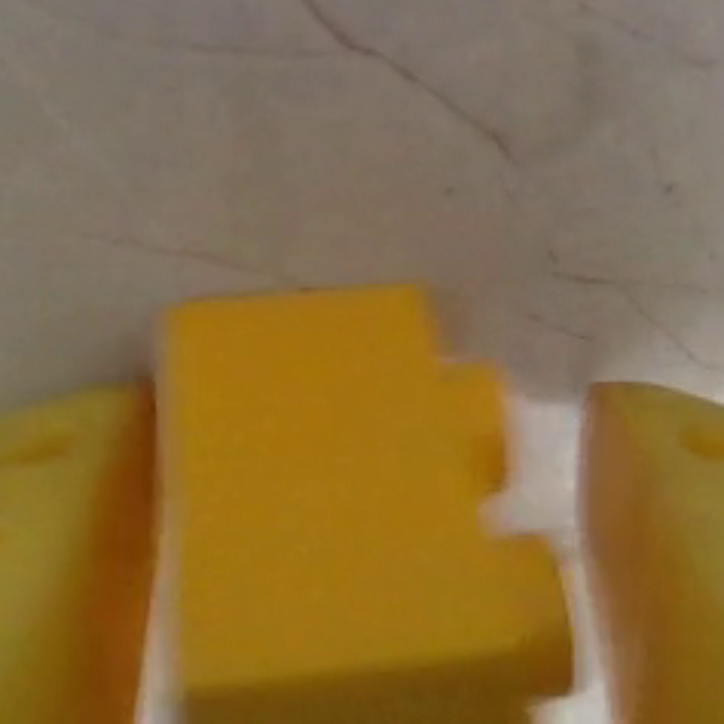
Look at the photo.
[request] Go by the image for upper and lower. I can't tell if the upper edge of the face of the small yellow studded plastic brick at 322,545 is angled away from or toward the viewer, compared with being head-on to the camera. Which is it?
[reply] away from the viewer
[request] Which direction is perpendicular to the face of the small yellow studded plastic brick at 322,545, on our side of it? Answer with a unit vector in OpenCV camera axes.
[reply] x=0.00, y=-0.69, z=-0.73
